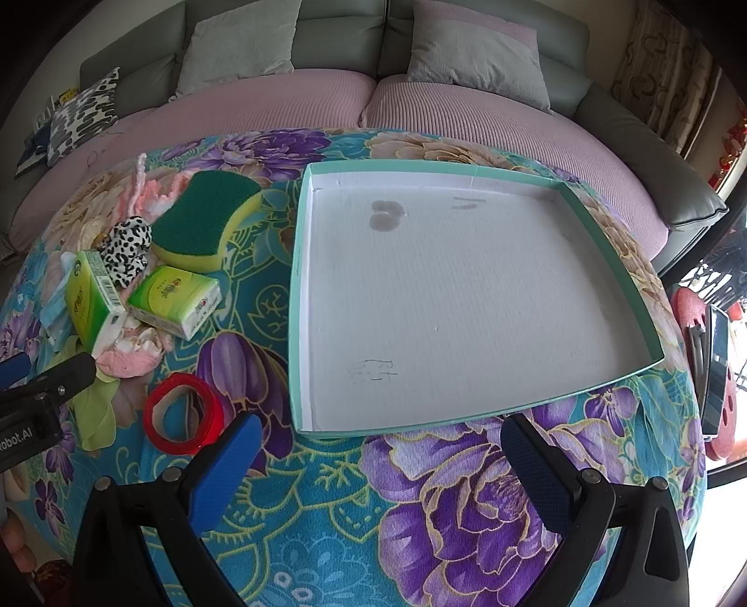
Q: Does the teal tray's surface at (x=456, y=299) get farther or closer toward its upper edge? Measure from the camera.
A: Farther
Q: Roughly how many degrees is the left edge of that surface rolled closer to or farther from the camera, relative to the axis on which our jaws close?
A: Closer to the camera by 2°
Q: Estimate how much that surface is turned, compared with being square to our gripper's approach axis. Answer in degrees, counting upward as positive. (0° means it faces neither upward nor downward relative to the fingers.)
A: 41
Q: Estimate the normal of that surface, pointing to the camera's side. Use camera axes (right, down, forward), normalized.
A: x=0.03, y=-0.53, z=-0.85
